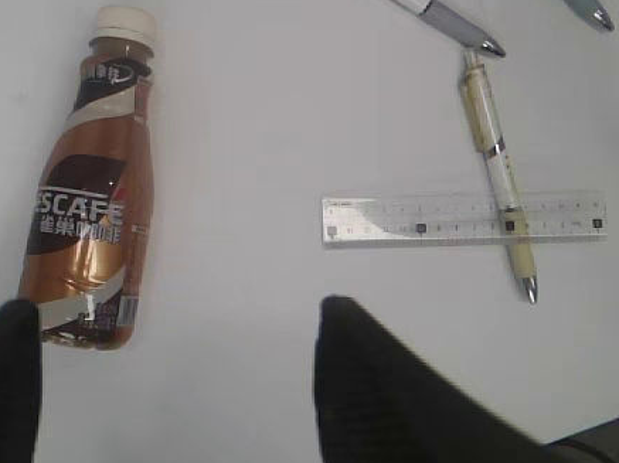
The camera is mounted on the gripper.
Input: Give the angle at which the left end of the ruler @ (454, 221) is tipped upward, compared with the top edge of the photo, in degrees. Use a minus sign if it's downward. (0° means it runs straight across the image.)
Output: -1
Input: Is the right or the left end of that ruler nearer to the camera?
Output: Left
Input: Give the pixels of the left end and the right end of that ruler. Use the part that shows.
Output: (322, 223) and (606, 218)
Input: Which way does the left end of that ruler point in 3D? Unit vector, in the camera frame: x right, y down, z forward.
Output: x=-0.95, y=0.03, z=-0.32
